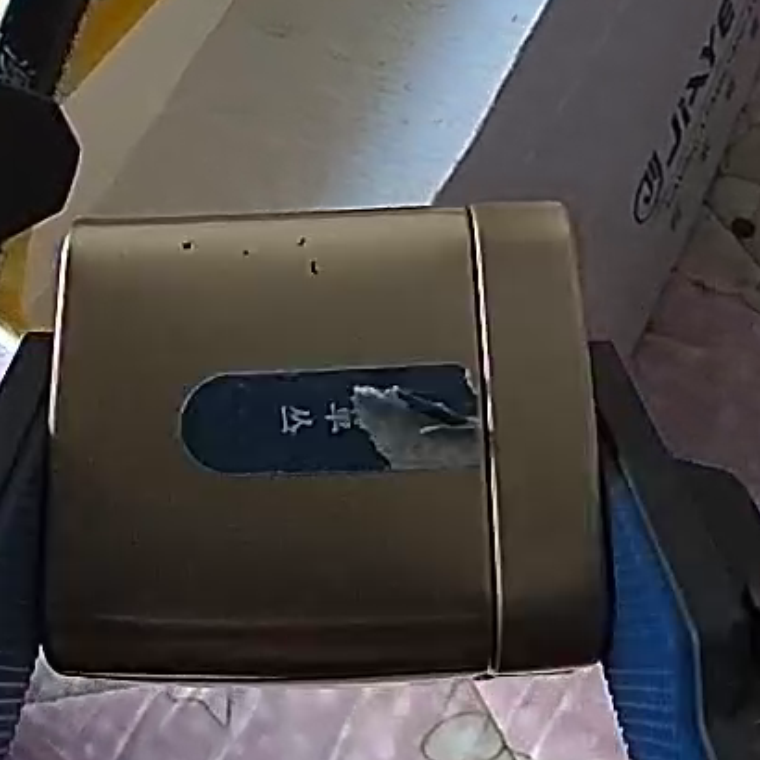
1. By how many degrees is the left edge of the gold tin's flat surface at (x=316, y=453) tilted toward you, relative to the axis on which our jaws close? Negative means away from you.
-5
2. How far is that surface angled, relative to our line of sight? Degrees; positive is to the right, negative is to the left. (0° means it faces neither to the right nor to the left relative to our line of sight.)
-5
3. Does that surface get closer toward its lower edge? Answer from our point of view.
Yes
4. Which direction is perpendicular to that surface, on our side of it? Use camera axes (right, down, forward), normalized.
x=-0.04, y=-0.28, z=-0.96
